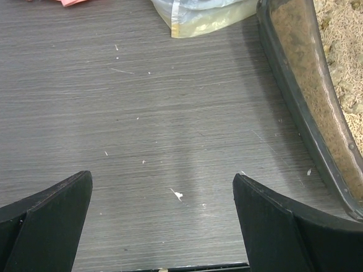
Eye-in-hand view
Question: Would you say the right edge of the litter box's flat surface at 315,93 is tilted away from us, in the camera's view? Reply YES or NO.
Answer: NO

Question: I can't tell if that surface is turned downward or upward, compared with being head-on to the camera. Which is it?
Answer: down

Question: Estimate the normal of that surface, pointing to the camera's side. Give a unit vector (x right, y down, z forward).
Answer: x=-0.89, y=0.26, z=-0.38

